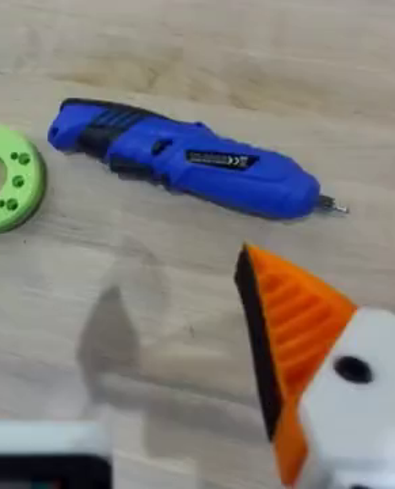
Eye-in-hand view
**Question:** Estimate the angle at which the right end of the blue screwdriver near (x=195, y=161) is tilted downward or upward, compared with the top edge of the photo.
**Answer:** Downward by 18°

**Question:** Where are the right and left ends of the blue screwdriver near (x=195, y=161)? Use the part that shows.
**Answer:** (x=347, y=212) and (x=53, y=114)

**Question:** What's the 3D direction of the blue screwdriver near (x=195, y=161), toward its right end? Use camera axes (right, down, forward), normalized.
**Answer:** x=0.93, y=0.35, z=-0.05

